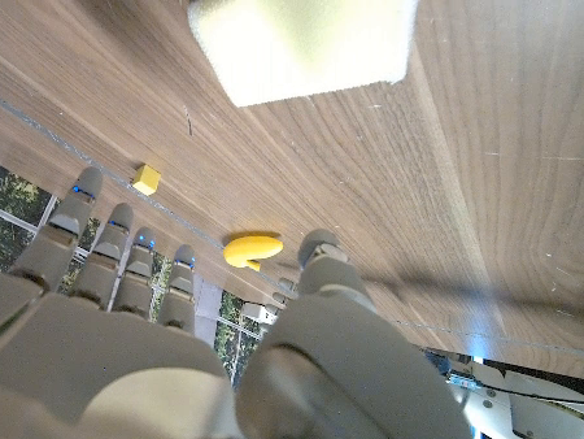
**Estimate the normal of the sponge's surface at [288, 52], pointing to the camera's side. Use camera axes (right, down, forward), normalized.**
[-0.19, 0.88, -0.43]

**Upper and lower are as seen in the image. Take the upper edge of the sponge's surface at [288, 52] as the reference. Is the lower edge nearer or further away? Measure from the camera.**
Further away

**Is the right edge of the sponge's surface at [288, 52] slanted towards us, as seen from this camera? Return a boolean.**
True

